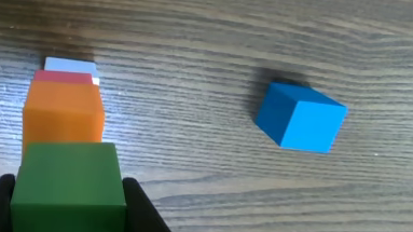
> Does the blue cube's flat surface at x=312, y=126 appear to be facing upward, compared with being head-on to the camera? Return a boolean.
False
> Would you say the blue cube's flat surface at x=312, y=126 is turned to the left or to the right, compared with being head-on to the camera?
To the right
